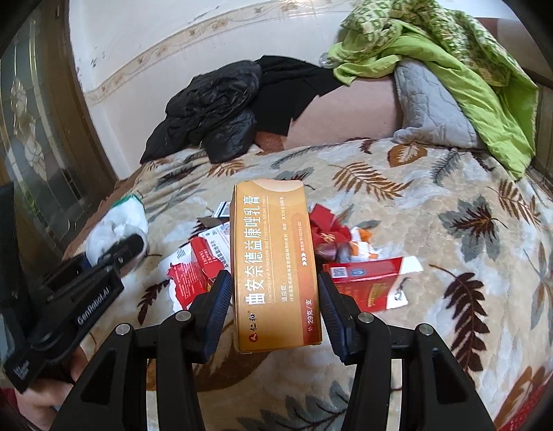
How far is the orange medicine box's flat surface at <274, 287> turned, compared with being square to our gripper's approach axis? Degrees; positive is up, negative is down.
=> 40
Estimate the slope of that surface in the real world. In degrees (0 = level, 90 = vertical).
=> 35 degrees
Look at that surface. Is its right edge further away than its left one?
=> Yes
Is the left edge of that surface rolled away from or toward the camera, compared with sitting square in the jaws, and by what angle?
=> Toward the camera by 10 degrees
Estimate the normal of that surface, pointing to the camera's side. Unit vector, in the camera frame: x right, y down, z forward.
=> [0.20, -0.45, -0.87]
